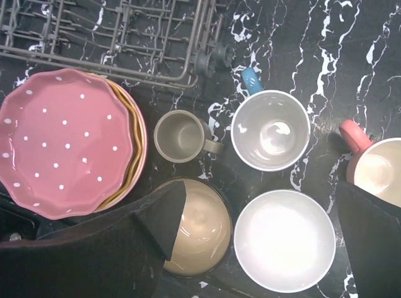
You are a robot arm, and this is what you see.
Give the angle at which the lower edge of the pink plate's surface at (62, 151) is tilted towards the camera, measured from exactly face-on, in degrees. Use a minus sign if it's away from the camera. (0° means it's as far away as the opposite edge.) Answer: 2
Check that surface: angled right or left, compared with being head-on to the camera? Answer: Left.
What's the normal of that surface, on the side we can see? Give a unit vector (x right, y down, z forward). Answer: (-0.29, -0.03, -0.96)
